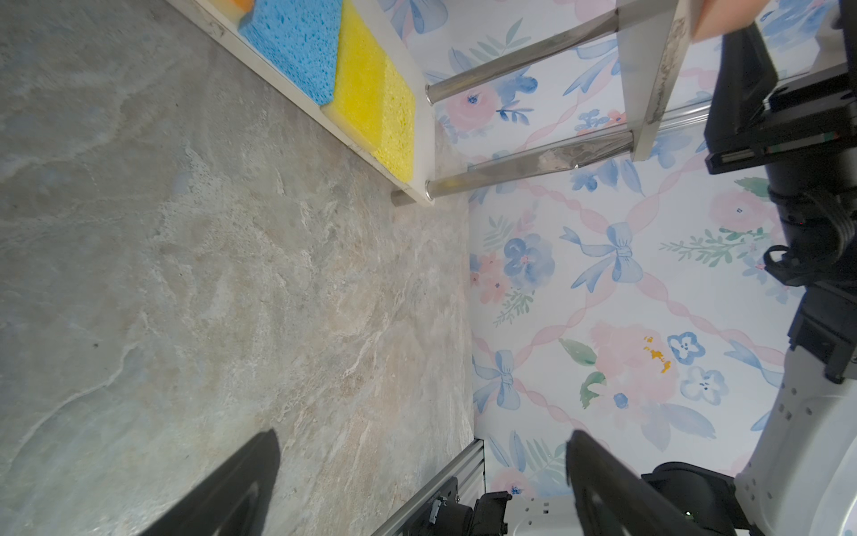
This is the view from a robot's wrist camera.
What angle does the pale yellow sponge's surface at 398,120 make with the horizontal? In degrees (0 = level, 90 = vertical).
2°

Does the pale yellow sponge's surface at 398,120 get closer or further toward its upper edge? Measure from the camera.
further

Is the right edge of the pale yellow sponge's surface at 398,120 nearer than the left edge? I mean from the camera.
no

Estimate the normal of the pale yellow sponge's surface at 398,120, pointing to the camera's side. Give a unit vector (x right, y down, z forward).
x=0.90, y=-0.08, z=-0.42

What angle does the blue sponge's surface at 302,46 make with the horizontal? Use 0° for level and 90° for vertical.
1°

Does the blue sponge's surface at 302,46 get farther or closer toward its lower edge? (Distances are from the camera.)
closer

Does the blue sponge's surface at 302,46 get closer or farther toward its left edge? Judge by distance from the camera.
closer

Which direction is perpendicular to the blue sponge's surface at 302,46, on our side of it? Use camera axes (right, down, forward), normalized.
x=0.89, y=-0.08, z=-0.45

